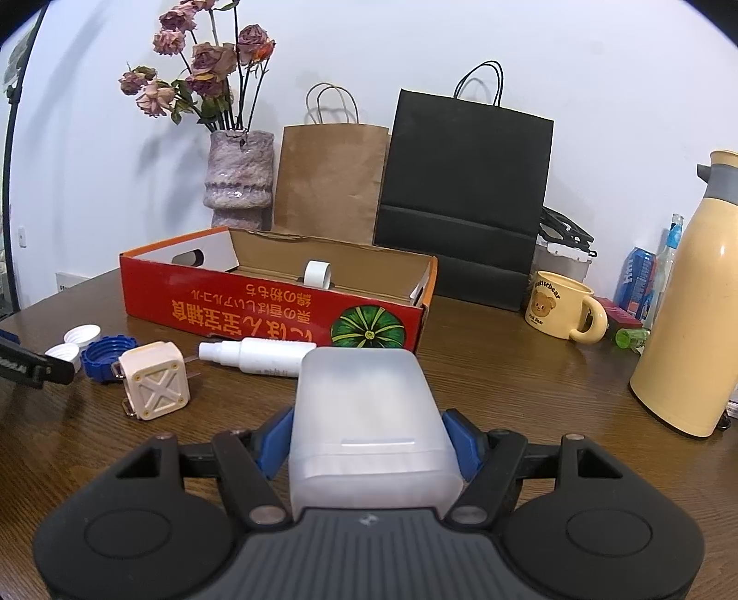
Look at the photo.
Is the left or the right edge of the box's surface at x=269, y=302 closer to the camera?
the right edge

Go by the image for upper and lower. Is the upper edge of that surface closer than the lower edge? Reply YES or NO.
YES

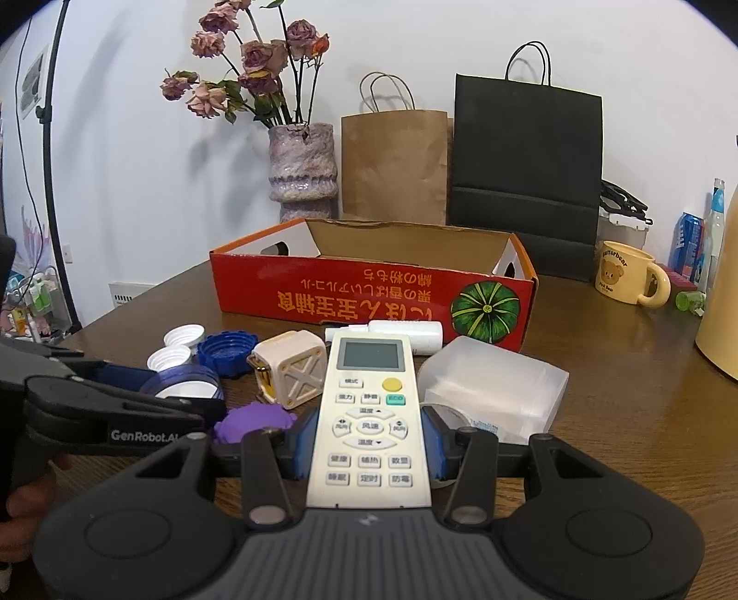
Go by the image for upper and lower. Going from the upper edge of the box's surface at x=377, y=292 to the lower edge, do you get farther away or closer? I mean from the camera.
farther away

